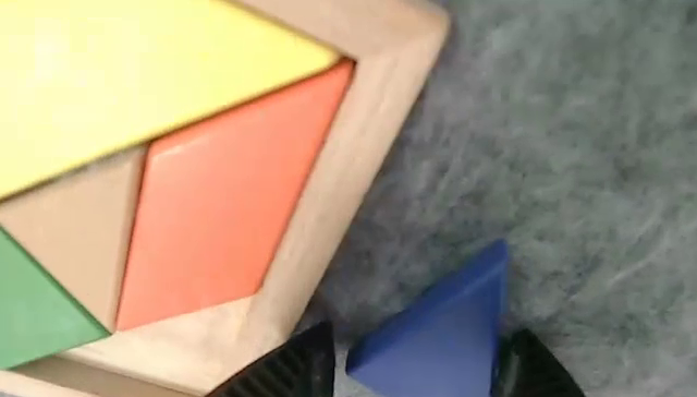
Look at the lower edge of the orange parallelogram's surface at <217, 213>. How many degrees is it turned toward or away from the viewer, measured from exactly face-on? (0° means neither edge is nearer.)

away by 37°

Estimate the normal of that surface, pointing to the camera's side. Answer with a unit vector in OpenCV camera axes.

x=-0.06, y=0.55, z=-0.83

